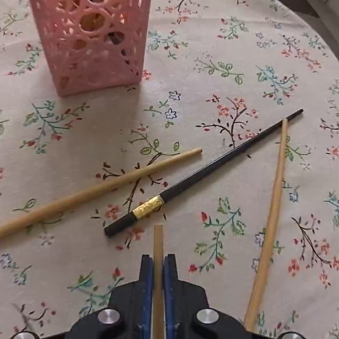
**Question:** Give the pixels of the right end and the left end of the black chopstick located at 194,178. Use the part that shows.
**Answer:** 283,122 and 105,234

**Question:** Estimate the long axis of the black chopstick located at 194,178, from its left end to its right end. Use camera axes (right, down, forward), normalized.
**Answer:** [0.80, -0.48, 0.35]

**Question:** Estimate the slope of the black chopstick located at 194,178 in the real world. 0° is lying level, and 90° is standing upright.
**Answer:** 1°.

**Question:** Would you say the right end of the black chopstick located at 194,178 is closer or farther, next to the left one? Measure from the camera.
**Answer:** Farther.

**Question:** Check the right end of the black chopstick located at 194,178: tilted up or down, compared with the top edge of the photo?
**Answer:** Up.

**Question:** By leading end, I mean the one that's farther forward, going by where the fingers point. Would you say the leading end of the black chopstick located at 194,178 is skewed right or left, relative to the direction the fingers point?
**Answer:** Right.

